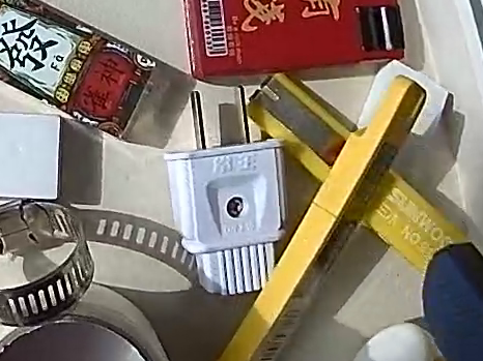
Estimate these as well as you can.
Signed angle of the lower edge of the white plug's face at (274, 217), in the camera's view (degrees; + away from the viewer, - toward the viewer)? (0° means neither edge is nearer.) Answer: 11
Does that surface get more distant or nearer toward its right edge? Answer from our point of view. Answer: More distant.
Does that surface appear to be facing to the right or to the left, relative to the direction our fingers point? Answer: To the right.
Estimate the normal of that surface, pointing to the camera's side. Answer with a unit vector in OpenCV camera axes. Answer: (0.28, 0.13, -0.95)
